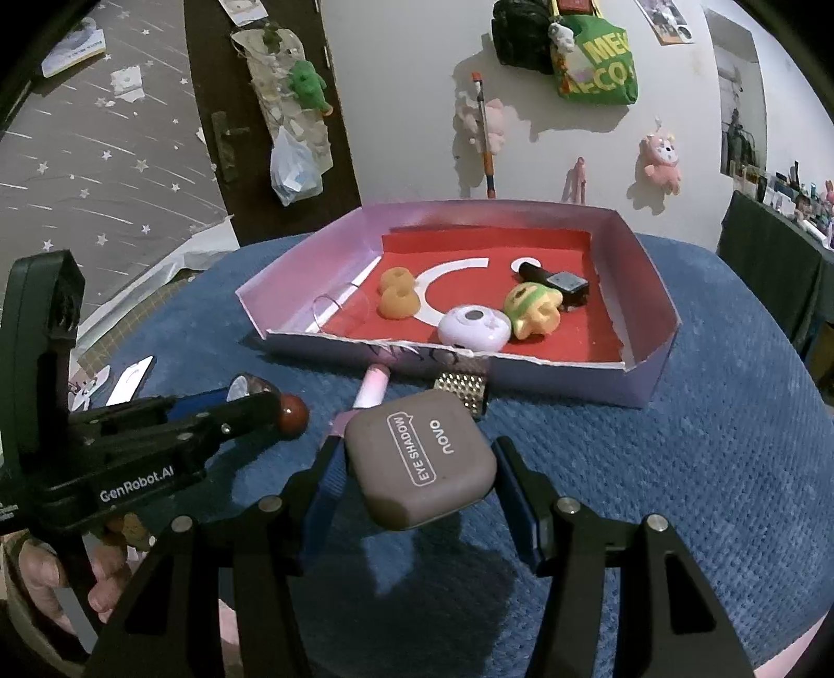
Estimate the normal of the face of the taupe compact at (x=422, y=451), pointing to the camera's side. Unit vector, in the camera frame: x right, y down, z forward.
[-0.02, -0.71, -0.70]
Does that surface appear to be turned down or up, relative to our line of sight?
up
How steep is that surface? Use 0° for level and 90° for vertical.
10 degrees
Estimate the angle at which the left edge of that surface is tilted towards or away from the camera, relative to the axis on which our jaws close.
away by 1 degree
